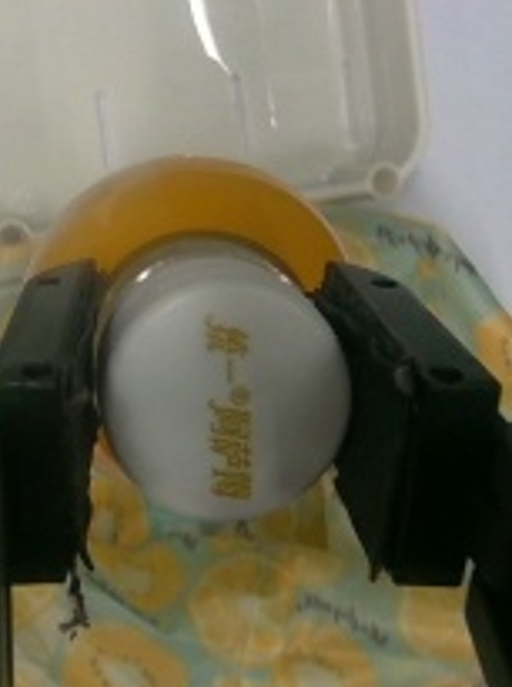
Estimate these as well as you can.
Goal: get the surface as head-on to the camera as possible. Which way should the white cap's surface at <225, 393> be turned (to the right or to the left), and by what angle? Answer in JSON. {"turn": "left", "degrees": 8}
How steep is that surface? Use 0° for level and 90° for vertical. 9°
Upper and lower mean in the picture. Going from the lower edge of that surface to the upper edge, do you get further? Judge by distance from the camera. no
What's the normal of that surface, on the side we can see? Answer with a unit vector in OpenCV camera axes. (0.18, 0.22, -0.96)
